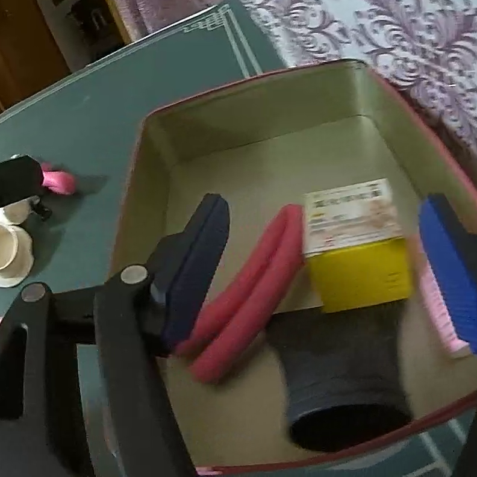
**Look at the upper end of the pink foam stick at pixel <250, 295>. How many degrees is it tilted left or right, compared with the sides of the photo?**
Right by 33 deg

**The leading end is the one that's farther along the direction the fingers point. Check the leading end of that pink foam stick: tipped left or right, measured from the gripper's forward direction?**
Right

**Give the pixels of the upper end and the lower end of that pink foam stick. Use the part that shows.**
<306, 208> and <194, 380>

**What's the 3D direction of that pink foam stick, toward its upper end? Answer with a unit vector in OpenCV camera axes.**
(0.55, -0.81, 0.20)

